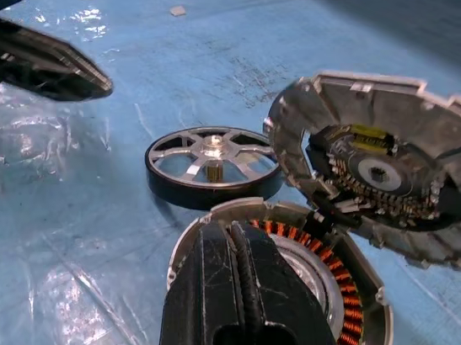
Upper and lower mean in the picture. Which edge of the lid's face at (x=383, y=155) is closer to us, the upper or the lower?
the upper edge

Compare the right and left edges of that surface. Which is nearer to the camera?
the right edge

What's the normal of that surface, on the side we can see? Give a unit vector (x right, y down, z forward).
x=-0.60, y=0.71, z=-0.36

